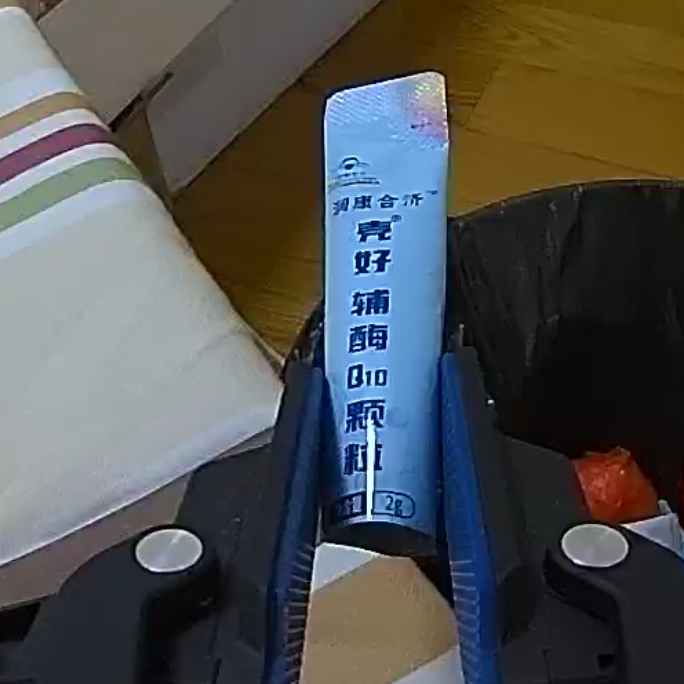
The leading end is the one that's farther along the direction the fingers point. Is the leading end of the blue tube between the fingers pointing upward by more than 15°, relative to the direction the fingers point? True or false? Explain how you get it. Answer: Ends: upper (388, 73); lower (385, 554)
Axis, lower to upper (right, down, forward): x=0.04, y=-0.85, z=0.52
Fingers: x=0.03, y=-0.45, z=0.89
Result: true
